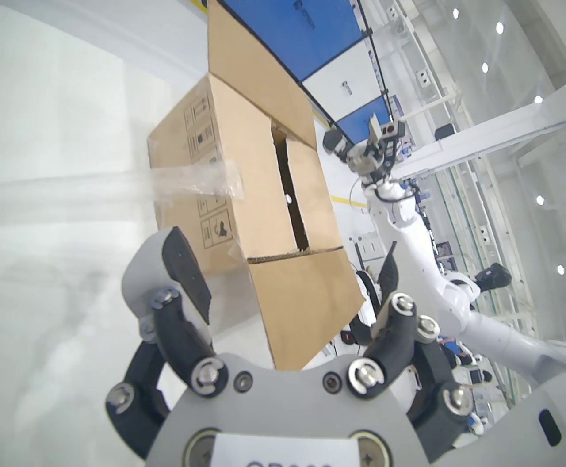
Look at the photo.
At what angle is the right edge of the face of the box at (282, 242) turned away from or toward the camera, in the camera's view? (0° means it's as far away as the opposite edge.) Away from the camera by 55°.
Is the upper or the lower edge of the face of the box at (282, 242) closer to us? The lower edge.
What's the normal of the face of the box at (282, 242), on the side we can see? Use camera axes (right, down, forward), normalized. x=0.80, y=-0.28, z=-0.54
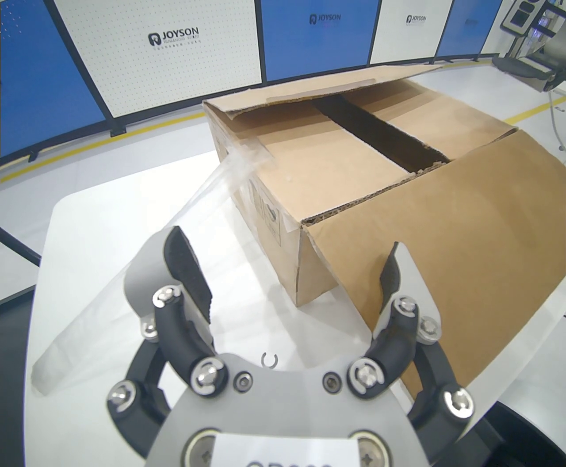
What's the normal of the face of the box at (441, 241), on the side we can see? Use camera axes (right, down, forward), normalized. x=0.08, y=-0.41, z=-0.91
